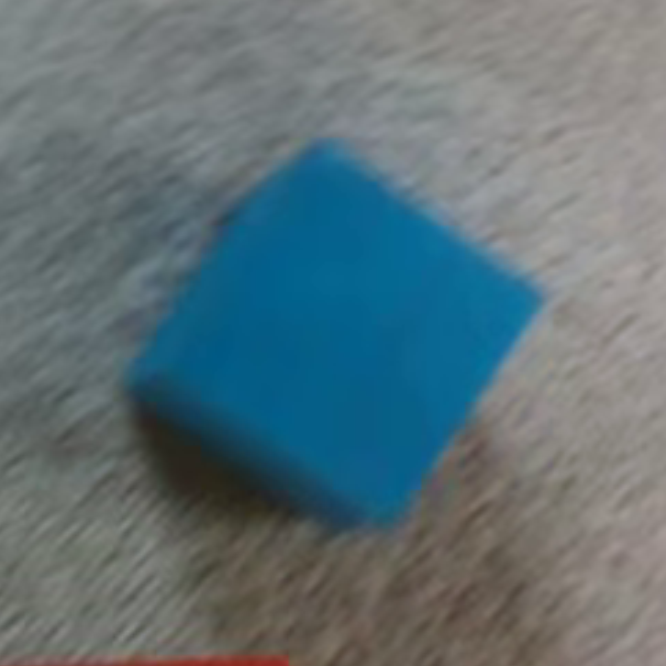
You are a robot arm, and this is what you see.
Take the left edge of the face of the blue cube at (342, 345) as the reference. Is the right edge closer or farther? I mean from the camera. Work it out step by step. Normal (right, down, forward): (0.30, -0.11, -0.95)
Result: farther
